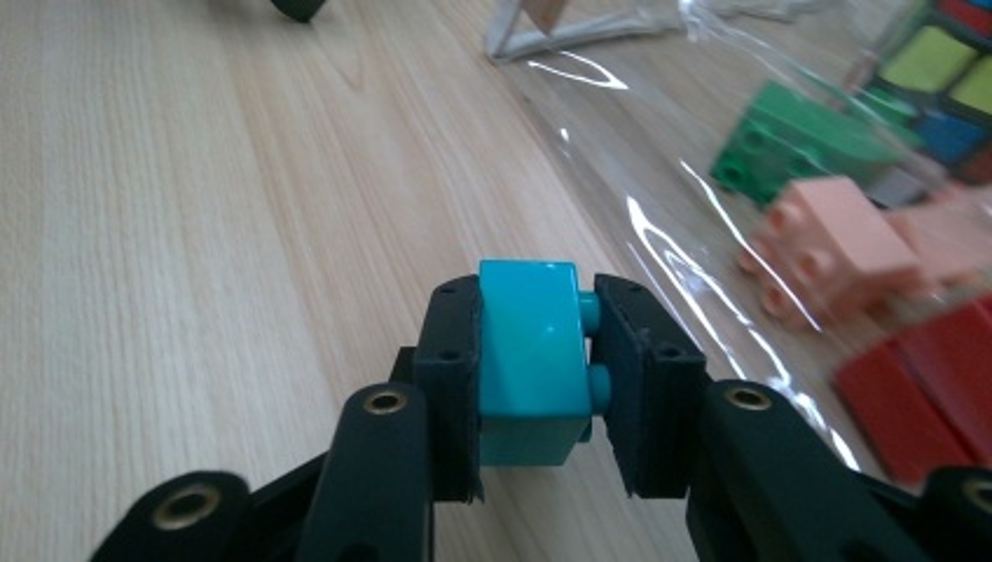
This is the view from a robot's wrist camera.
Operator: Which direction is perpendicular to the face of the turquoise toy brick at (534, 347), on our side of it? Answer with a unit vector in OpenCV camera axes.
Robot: [0.02, -0.64, -0.77]
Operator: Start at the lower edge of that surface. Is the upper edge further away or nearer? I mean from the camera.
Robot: Further away
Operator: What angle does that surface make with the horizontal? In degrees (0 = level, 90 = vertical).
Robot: 7°
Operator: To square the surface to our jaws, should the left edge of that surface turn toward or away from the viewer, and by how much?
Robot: Turn it away from the viewer by 1°
